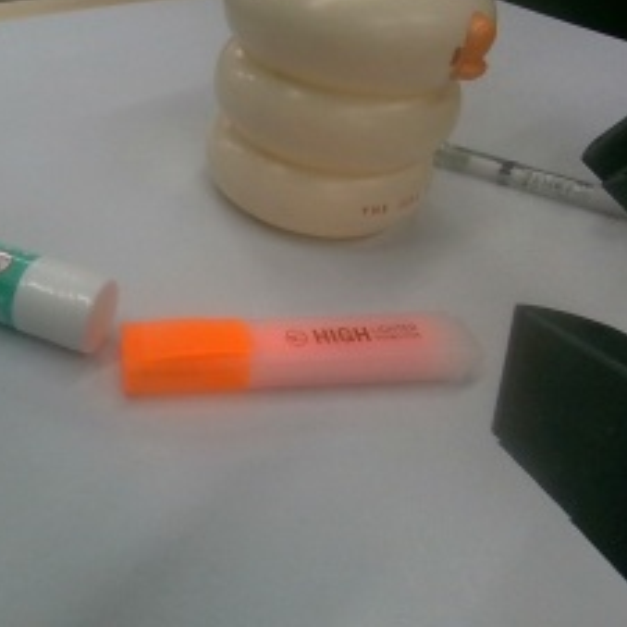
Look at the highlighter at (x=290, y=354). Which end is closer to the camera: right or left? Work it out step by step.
Ends: right (x=478, y=348); left (x=120, y=359)
Axis, left to right (right, down, forward): [0.93, -0.02, 0.36]
Result: Left.
